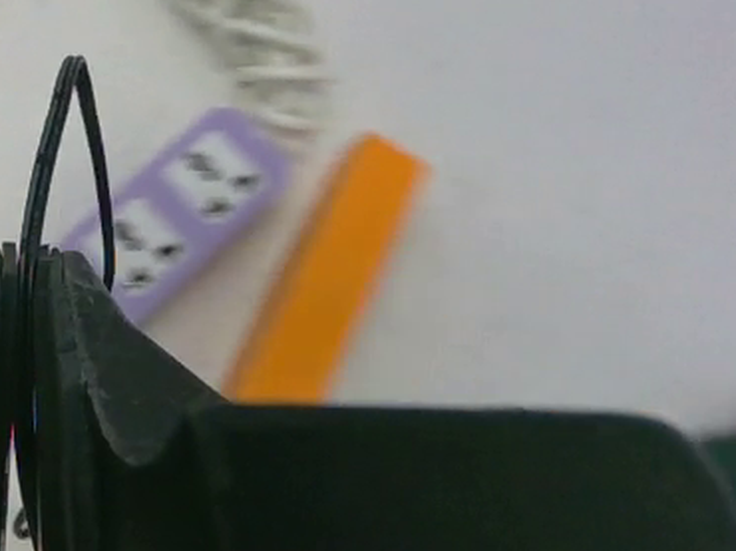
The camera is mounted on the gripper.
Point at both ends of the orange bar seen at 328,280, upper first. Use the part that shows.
397,145 and 259,415
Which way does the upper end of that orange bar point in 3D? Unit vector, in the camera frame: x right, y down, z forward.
x=0.39, y=-0.81, z=0.44
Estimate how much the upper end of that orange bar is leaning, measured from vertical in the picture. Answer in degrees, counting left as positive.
-27
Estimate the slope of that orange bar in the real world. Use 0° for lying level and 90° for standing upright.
0 degrees
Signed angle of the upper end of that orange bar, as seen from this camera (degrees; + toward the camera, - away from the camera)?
-25
